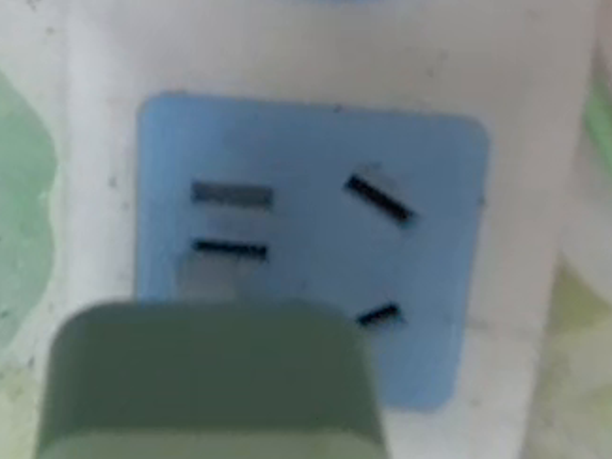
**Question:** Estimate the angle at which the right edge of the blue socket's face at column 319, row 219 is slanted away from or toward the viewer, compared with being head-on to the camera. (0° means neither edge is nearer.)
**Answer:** 0°.

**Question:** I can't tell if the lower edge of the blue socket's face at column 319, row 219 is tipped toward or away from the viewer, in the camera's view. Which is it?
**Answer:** Away.

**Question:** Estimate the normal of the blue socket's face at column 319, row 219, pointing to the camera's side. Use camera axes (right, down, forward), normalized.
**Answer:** (-0.01, 0.55, -0.84)

